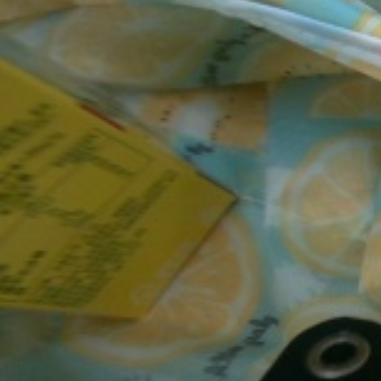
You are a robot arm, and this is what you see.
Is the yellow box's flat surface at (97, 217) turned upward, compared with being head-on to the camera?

No

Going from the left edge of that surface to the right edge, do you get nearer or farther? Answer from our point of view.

Farther

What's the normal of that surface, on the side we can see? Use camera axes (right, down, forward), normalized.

(0.66, 0.46, -0.59)

